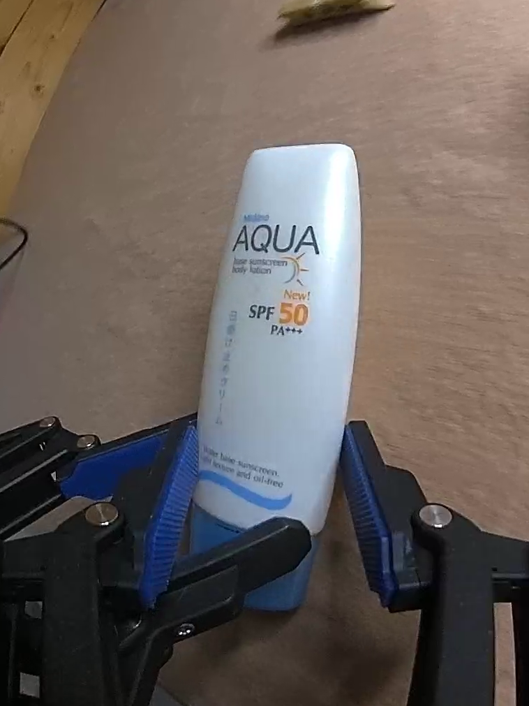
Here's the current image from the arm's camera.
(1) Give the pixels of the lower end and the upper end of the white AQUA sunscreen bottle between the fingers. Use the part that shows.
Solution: (251, 560) and (307, 139)
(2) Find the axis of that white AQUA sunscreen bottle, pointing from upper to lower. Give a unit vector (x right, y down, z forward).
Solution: [-0.14, 0.99, -0.03]
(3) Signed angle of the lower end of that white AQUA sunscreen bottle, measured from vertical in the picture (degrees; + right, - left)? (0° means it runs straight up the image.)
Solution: -8
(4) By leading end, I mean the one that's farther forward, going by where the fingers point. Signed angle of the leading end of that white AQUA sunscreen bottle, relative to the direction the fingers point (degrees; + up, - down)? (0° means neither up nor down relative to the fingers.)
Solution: 69
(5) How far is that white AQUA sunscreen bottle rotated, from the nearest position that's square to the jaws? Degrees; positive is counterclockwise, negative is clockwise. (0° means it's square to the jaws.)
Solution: -8
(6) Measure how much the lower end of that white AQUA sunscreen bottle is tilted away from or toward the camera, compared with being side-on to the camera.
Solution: 3 deg toward the camera
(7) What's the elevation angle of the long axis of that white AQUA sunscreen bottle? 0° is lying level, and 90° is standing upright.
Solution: 1 deg
